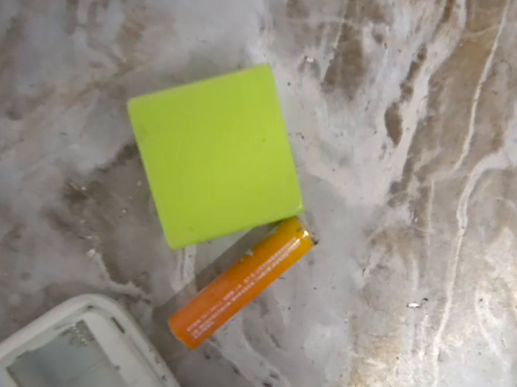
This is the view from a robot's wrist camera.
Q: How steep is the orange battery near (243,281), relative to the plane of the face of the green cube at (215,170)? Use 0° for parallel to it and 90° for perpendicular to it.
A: 0 degrees.
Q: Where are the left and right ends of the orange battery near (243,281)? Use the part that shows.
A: (177,338) and (306,227)
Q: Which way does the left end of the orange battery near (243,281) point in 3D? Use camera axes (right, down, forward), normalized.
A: (-0.78, 0.63, 0.00)
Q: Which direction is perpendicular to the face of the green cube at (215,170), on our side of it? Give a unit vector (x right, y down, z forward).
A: (-0.01, -0.01, -1.00)
